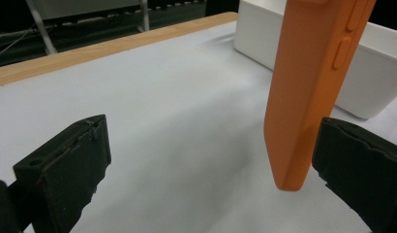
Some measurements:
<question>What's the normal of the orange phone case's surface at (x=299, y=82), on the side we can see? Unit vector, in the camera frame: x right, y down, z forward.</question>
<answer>x=-0.99, y=-0.10, z=0.06</answer>
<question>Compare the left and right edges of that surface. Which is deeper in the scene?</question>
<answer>left</answer>
